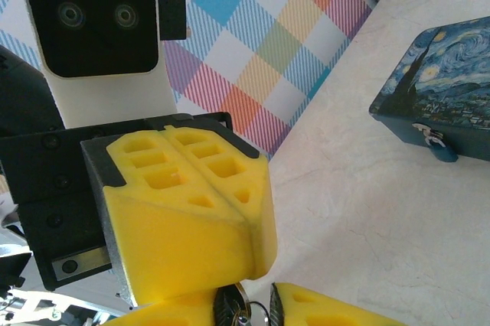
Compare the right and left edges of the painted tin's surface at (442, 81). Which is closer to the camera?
the right edge

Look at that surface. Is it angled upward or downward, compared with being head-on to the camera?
upward

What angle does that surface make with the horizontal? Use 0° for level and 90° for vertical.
1 degree

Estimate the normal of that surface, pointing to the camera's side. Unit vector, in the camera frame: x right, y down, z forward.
x=-0.79, y=-0.48, z=-0.38

